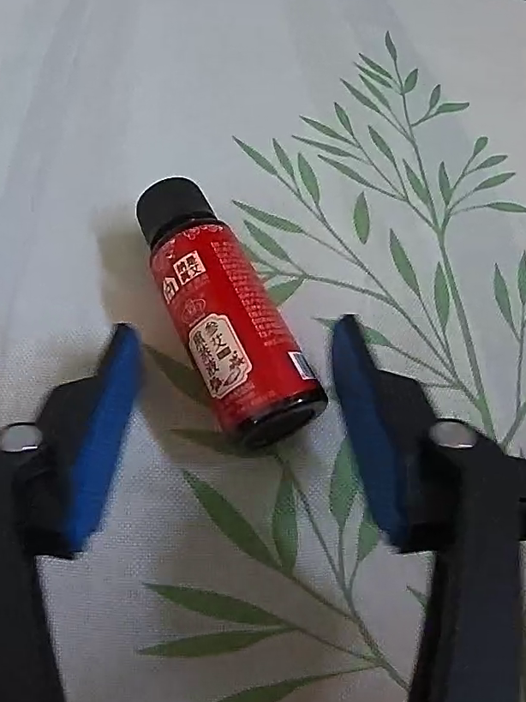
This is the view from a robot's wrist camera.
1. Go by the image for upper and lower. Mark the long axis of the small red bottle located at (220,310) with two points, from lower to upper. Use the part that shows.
(287,435) and (156,183)
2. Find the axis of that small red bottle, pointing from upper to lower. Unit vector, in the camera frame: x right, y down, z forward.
[0.44, 0.81, -0.38]
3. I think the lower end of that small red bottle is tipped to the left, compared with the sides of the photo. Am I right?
no
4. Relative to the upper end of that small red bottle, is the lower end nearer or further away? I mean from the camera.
nearer
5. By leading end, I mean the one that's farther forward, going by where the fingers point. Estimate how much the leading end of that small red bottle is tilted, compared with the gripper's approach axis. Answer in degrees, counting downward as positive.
-32
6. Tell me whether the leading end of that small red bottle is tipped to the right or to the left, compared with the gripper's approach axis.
to the left
